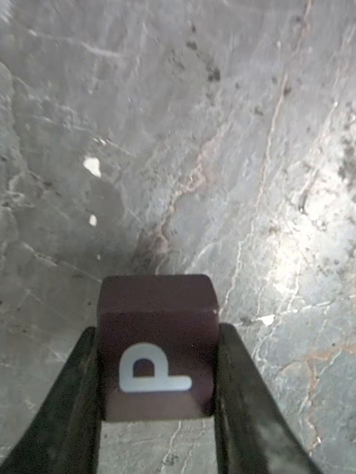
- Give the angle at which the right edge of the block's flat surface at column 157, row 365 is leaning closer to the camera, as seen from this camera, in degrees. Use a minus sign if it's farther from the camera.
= -6
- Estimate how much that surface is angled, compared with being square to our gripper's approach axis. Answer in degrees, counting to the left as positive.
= -5
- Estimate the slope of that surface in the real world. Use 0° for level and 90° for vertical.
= 2 degrees
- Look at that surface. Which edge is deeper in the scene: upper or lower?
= Lower
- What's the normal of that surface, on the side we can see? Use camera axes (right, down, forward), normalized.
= x=0.14, y=0.38, z=-0.91
